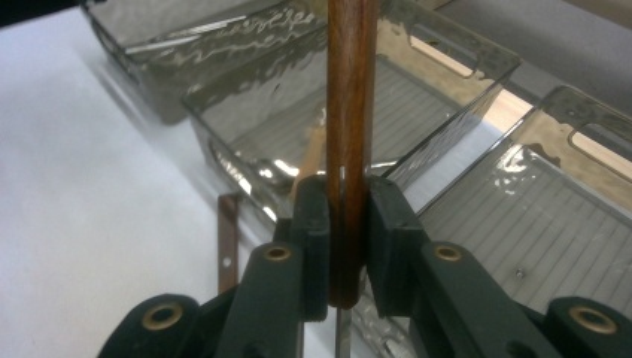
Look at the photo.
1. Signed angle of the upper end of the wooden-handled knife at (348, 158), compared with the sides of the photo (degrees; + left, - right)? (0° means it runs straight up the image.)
-1
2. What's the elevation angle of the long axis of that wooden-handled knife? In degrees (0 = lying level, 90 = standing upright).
48°
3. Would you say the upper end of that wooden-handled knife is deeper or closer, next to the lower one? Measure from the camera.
closer
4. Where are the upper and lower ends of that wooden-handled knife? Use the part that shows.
(352, 0) and (345, 308)
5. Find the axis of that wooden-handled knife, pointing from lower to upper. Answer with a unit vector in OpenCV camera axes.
x=0.00, y=-0.97, z=-0.25
